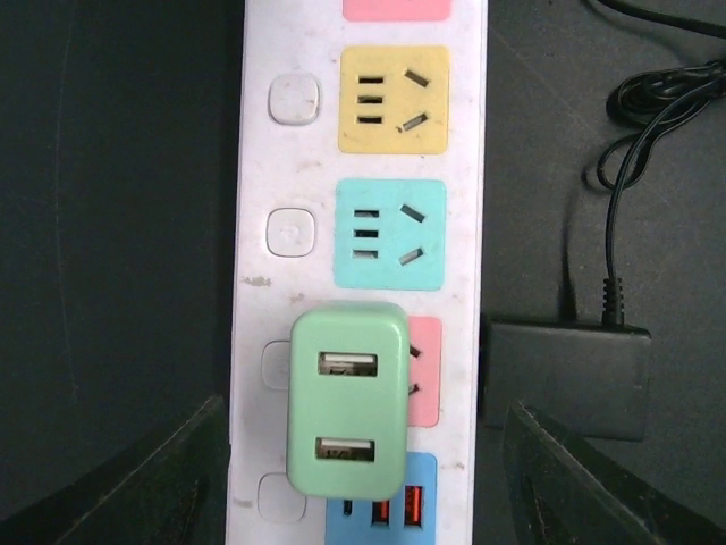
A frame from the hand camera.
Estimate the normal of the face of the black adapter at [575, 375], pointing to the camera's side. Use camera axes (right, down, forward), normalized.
x=-0.10, y=-0.03, z=-0.99

